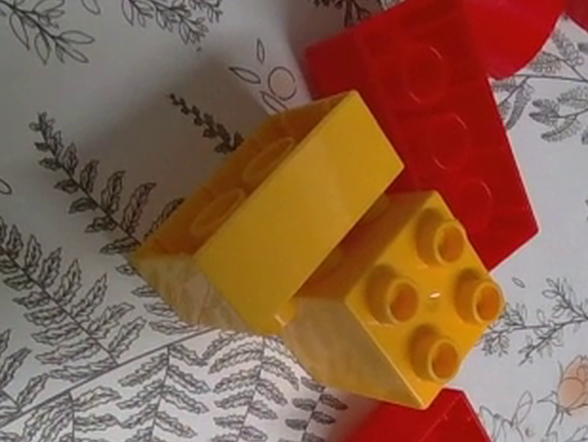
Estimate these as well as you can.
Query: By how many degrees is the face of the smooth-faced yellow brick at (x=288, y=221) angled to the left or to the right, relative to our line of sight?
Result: Right by 31 degrees.
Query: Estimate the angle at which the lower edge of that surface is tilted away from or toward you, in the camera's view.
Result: Toward by 4 degrees.
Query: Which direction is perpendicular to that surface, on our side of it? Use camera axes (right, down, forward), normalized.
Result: x=0.53, y=-0.06, z=-0.85
